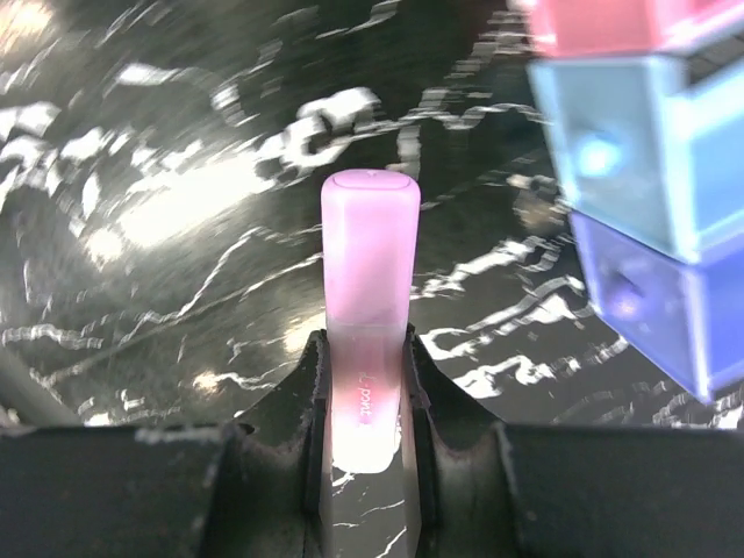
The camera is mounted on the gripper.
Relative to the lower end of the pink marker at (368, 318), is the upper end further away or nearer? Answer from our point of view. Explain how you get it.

Ends: upper (372, 170); lower (364, 472)
Axis, lower to upper (right, down, forward): x=0.03, y=-0.87, z=-0.50
Result: Nearer.

